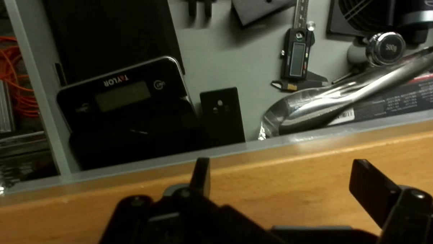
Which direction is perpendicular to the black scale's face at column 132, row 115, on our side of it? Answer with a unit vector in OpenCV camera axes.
[0.02, 0.13, -0.99]
